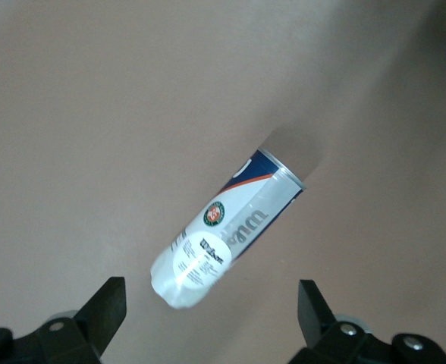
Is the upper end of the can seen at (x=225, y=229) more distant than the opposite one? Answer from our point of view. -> nope
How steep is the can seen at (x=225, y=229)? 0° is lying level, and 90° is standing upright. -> 2°
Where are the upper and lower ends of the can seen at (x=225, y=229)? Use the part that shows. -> (x=285, y=165) and (x=161, y=297)
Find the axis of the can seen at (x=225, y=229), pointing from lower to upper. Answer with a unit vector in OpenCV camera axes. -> x=0.67, y=-0.73, z=-0.09
